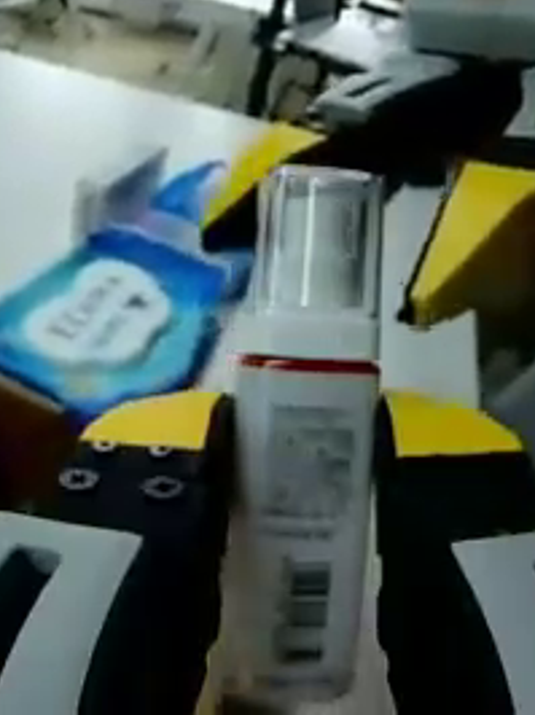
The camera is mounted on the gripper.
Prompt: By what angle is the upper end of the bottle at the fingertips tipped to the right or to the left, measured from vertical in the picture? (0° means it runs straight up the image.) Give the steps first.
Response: Ends: upper (x=323, y=167); lower (x=284, y=703)
Result: to the right by 4°

